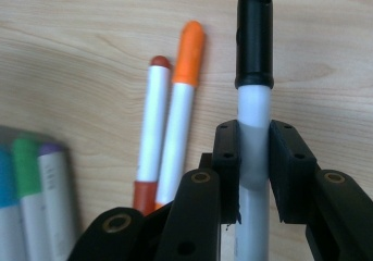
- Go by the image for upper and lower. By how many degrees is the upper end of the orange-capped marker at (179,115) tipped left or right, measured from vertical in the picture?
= 9 degrees right
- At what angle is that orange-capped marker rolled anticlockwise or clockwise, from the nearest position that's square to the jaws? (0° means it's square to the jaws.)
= 9 degrees clockwise
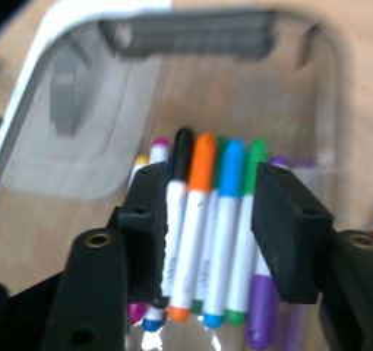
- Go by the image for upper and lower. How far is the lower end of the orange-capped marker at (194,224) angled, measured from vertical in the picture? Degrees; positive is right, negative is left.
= -9
